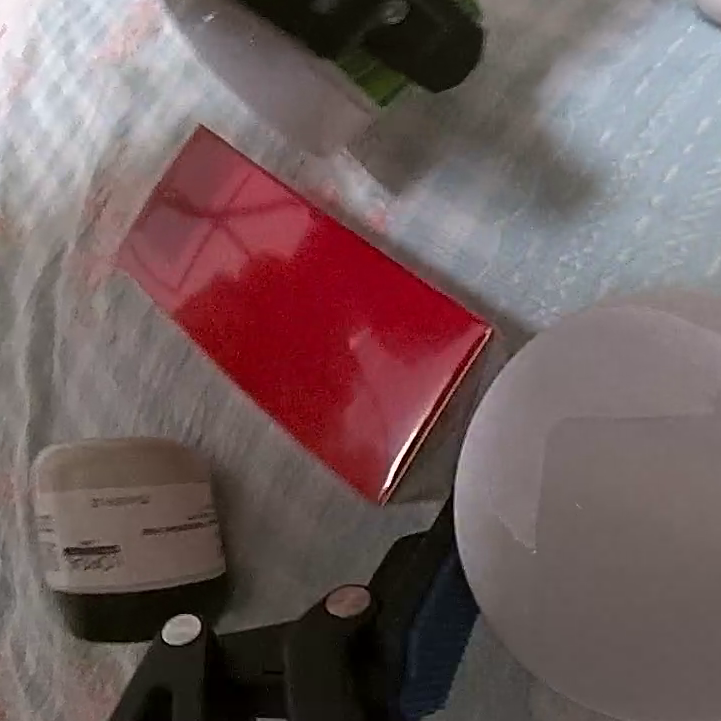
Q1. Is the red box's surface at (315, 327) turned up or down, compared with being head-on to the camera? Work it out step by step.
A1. Normal (right, down, forward): (-0.40, -0.16, -0.90)
Result: up

